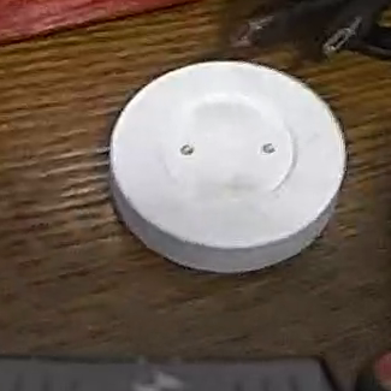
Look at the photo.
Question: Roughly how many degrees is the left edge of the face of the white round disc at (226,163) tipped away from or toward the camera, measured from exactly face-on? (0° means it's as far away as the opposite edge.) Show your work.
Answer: Normal (right, down, forward): x=0.05, y=-0.51, z=-0.86
Result: 5 degrees toward.

